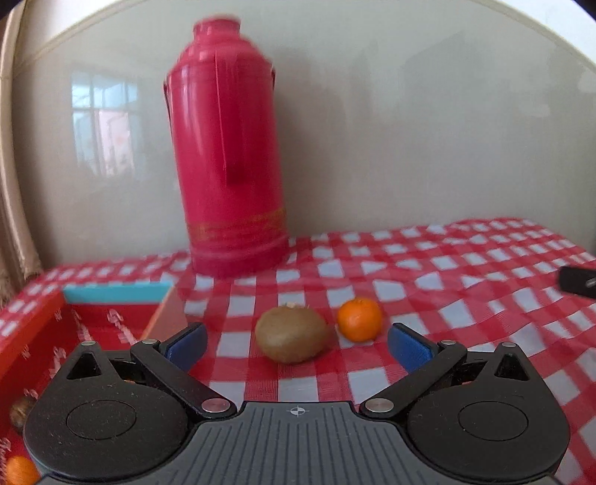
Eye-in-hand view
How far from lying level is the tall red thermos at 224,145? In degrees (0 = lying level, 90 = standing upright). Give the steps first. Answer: Ends: upper 210,17; lower 247,276
Axis, lower to upper (right, down, forward): (-0.09, -0.90, -0.43)
Up: (-0.08, -0.92, -0.38)
Result: 87°
